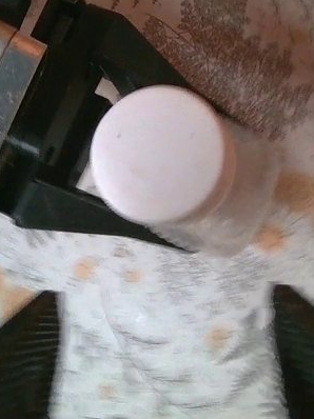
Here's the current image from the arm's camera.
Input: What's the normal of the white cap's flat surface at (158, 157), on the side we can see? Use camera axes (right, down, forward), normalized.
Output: [-0.22, -0.01, -0.98]
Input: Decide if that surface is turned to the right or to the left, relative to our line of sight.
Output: Left
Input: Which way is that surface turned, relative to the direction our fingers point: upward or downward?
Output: Up
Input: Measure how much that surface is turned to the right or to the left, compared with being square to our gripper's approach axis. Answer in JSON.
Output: {"direction": "left", "degrees": 14}
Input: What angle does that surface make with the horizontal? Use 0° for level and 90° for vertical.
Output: 4 degrees
